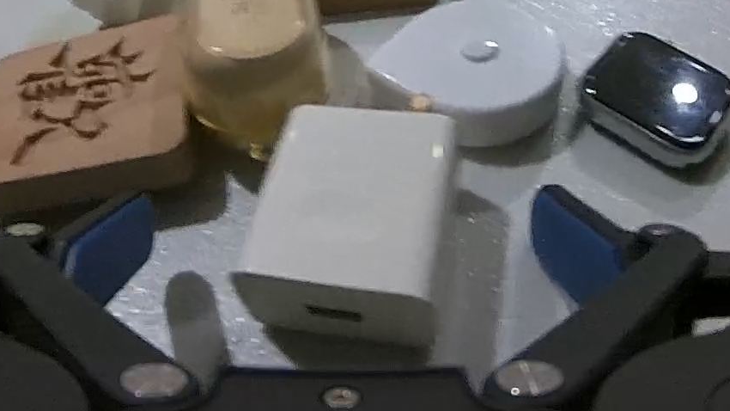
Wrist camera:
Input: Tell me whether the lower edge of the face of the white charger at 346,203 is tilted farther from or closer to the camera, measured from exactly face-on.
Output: Closer
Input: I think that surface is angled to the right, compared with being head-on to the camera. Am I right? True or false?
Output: False
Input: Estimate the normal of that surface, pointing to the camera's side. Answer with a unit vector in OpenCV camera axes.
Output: x=-0.10, y=-0.58, z=-0.81
